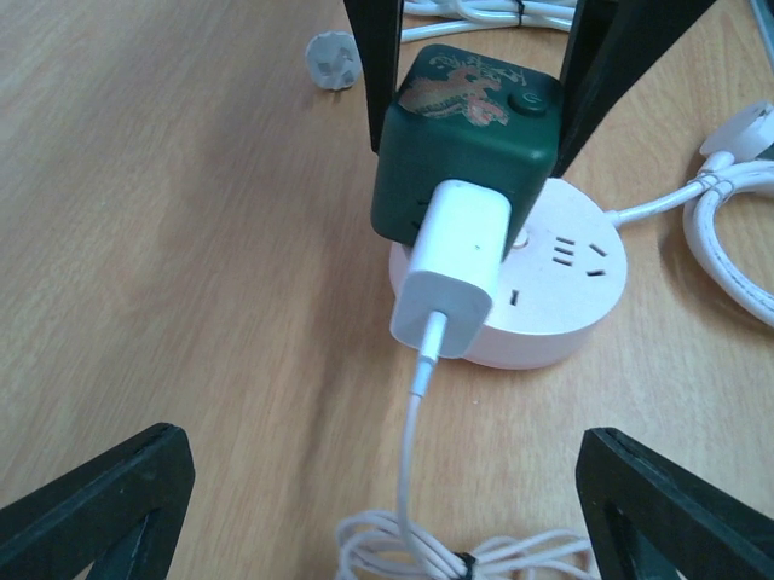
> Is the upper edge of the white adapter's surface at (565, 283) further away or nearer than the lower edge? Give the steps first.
Normal (right, down, forward): [0.10, -0.54, -0.83]
Result: Further away.
